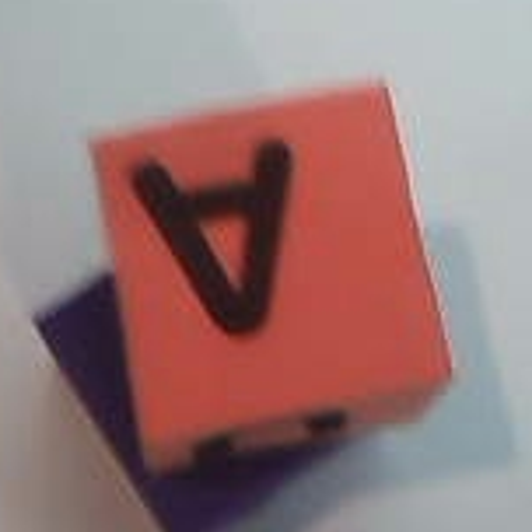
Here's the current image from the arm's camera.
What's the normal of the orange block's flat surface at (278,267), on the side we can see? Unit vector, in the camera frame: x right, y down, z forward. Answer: [0.02, -0.17, -0.98]
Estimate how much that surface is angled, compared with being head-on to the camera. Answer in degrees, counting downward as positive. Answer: -10
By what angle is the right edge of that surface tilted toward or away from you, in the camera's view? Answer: 2 degrees away
